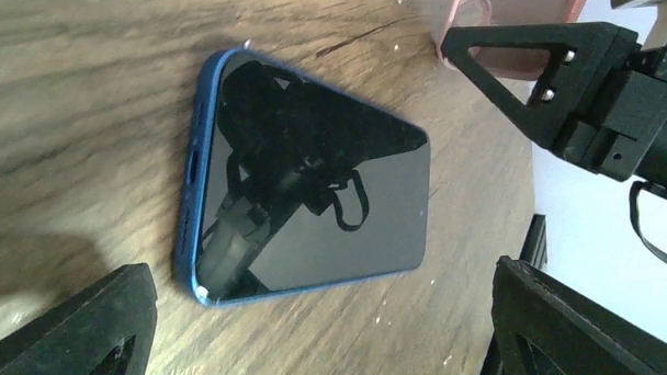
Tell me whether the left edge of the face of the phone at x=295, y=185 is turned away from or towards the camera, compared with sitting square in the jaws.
towards
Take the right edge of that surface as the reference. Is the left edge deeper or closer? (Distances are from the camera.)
closer
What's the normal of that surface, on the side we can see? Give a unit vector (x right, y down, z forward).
(0.83, 0.08, -0.56)
